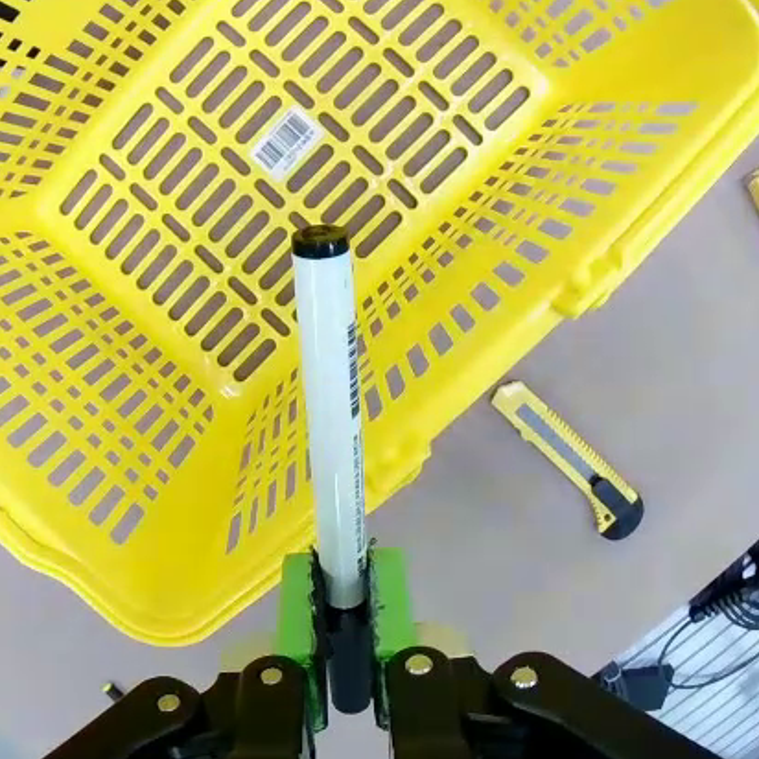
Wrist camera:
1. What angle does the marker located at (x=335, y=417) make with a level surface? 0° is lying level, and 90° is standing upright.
14°.
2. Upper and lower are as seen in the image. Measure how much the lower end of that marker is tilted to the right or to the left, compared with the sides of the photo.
3° right.
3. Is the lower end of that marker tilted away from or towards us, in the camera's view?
Away.
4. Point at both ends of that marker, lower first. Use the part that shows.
(x=344, y=609) and (x=325, y=225)
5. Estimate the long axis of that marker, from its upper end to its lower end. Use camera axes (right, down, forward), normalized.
(0.01, 0.86, 0.51)
